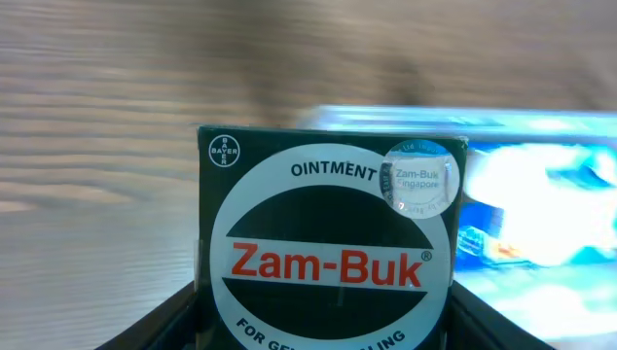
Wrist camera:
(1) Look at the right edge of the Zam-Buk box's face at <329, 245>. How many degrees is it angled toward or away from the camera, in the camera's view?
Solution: 1° toward
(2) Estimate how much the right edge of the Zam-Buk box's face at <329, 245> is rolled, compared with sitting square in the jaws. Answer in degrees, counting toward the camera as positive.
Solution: 3
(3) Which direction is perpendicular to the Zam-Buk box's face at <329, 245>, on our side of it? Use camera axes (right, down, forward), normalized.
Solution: x=-0.08, y=0.06, z=-1.00
